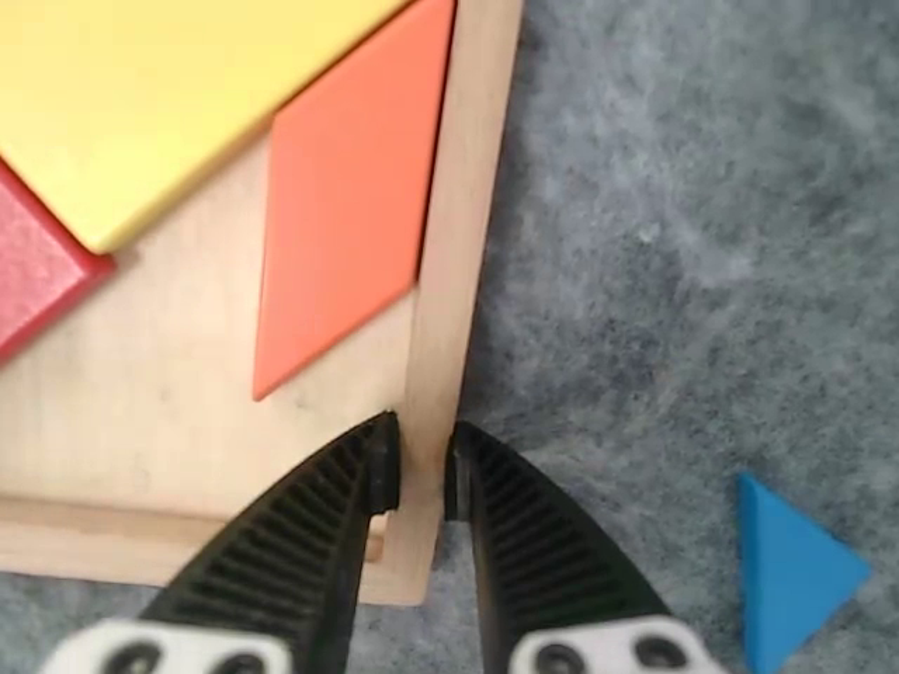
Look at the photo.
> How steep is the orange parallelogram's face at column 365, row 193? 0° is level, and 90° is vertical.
4 degrees
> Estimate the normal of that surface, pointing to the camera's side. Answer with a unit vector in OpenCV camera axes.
[-0.04, 0.25, -0.97]
